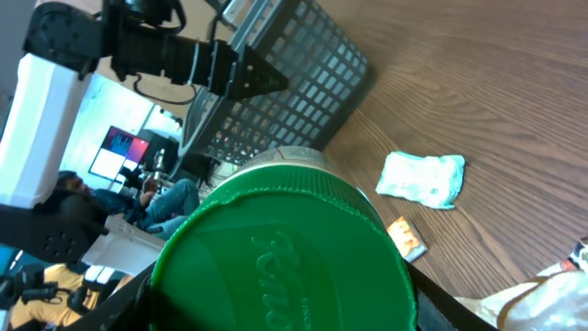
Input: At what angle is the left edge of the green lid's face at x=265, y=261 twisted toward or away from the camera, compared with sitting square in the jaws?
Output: toward the camera by 3°
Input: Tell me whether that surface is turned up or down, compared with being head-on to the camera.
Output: down
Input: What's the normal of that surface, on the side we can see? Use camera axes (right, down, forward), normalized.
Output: x=0.06, y=0.15, z=-0.99
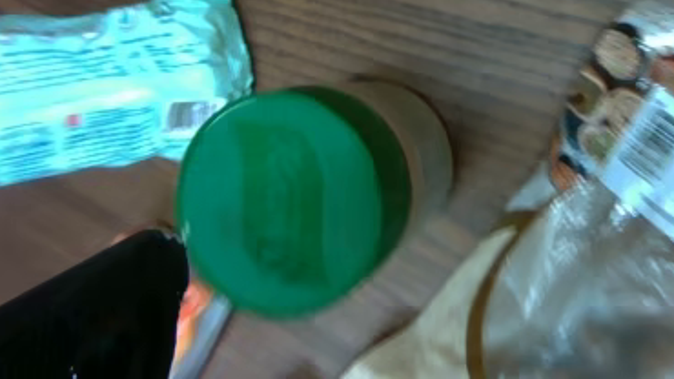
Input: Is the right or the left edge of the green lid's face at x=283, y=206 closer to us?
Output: the right edge
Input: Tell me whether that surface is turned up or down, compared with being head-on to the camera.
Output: down
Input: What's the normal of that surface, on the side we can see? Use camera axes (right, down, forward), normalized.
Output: x=-0.40, y=0.20, z=-0.89
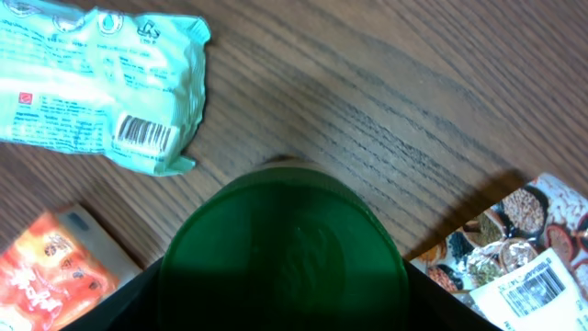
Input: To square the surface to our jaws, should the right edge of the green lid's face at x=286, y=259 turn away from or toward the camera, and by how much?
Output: turn it toward the camera by 1°
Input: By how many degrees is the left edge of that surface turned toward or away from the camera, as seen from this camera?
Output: 0°
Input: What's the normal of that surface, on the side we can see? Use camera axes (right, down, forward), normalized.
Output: x=0.02, y=0.03, z=-1.00
